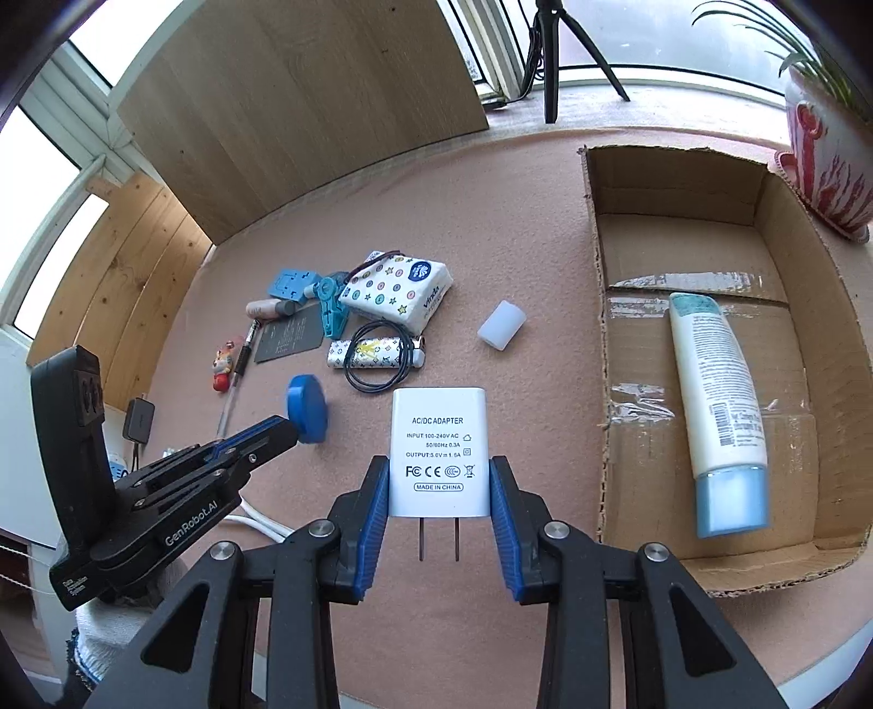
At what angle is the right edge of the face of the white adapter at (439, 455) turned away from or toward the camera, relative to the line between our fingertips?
toward by 3 degrees
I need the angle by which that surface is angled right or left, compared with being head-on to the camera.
left by 2 degrees
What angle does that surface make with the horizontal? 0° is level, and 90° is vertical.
19 degrees
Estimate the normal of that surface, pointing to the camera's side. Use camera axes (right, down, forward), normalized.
[-0.05, -0.41, -0.91]
